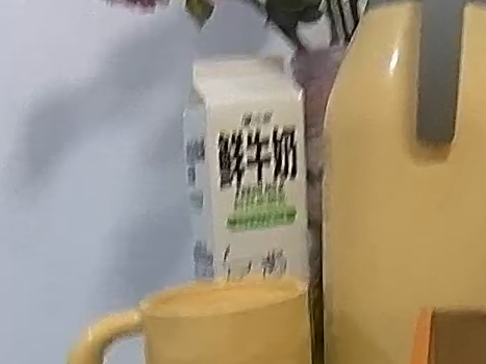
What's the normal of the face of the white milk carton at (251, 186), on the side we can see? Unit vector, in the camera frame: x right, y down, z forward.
[0.23, -0.02, -0.97]
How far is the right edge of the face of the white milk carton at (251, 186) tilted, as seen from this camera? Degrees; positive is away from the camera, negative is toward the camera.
14
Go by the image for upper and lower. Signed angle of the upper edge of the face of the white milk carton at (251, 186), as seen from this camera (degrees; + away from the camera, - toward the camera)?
1
